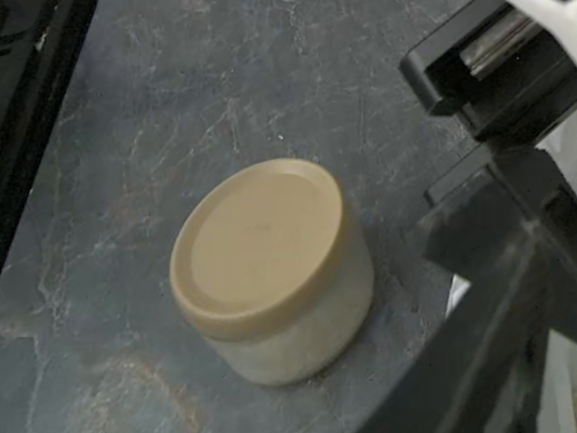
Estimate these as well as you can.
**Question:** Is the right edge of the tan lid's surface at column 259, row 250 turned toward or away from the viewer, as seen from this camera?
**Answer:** toward

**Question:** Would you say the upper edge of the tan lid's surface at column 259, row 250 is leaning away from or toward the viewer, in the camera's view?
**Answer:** away

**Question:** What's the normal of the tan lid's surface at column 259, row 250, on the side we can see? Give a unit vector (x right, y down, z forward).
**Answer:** [-0.29, -0.43, -0.85]

